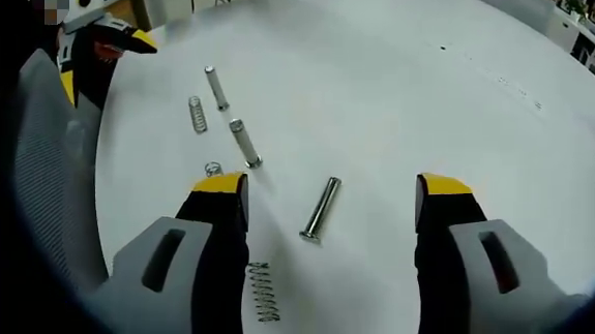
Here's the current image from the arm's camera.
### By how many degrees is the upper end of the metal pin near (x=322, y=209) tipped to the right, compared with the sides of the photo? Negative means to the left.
25

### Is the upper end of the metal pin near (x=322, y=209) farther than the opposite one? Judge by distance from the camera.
Yes

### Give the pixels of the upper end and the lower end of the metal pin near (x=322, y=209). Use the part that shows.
(x=335, y=177) and (x=307, y=240)

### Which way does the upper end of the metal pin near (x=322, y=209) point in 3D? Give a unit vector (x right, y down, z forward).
[0.44, -0.82, 0.37]

